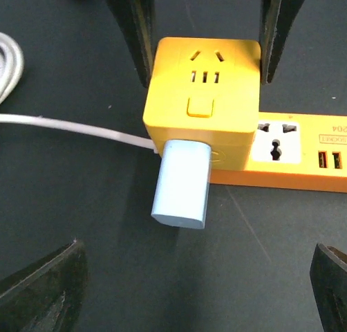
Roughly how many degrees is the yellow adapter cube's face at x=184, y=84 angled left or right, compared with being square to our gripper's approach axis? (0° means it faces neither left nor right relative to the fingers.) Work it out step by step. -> Normal (right, down, forward): [-0.15, -0.35, -0.93]
Fingers: [0.10, -0.42, 0.90]
Result: left by 4°
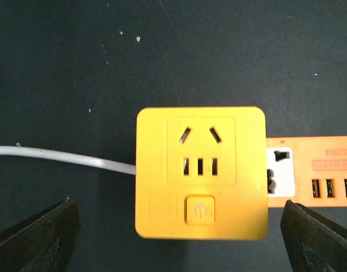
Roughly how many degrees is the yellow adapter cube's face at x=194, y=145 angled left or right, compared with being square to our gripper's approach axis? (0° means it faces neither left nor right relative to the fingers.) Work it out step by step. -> Normal (right, down, forward): [-0.08, -0.12, -0.99]
Fingers: [0.04, -0.42, 0.90]
Result: left by 3°
